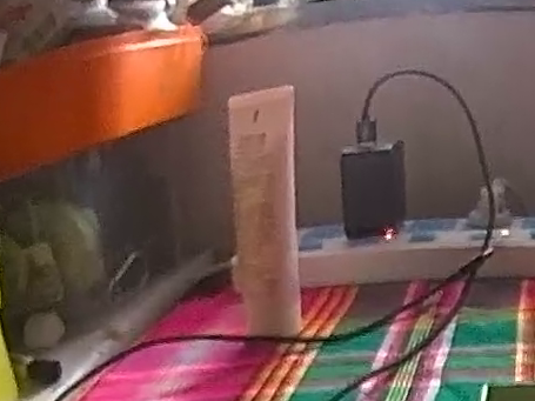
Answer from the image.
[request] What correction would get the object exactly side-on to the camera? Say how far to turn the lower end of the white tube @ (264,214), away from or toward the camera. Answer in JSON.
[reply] {"turn": "toward", "degrees": 7}
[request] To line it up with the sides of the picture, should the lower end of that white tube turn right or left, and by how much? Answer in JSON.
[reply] {"turn": "left", "degrees": 2}
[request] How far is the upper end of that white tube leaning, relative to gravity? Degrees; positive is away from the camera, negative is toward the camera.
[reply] 5
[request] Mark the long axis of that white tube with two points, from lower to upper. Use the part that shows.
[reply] (273,340) and (263,88)
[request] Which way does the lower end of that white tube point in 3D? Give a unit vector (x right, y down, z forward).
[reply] (0.10, 0.99, 0.10)
